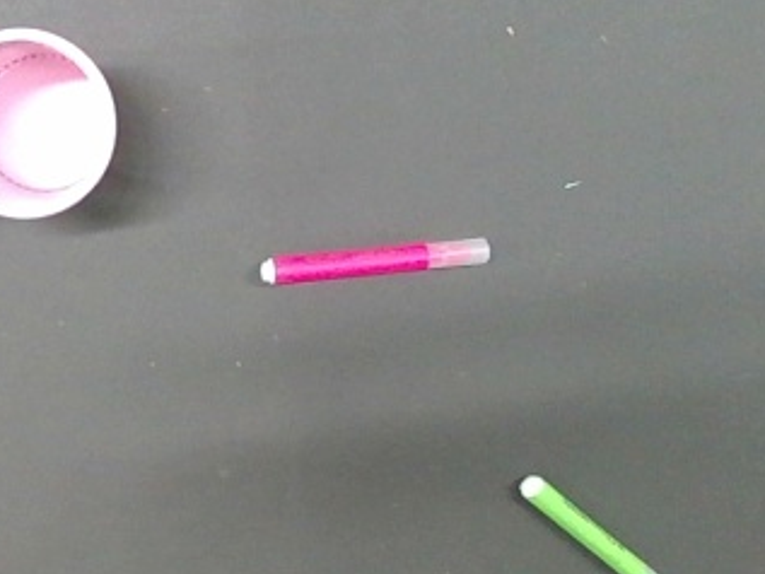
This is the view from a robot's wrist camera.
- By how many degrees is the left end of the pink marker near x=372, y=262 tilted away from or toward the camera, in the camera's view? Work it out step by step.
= Ends: left x=261, y=273; right x=489, y=251
Axis, right to left (right, down, forward): (-0.97, 0.09, -0.24)
Result: 14° toward
